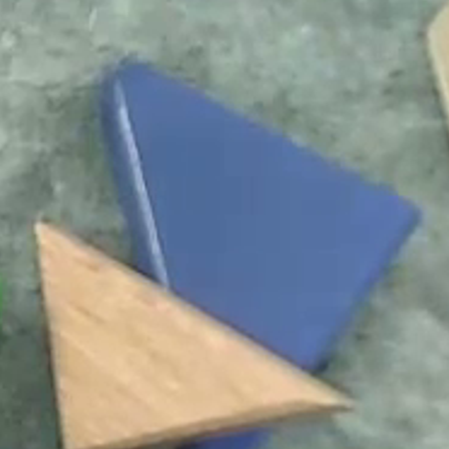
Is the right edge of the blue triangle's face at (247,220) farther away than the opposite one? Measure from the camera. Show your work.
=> Normal (right, down, forward): (0.31, -0.37, -0.88)
Result: Yep
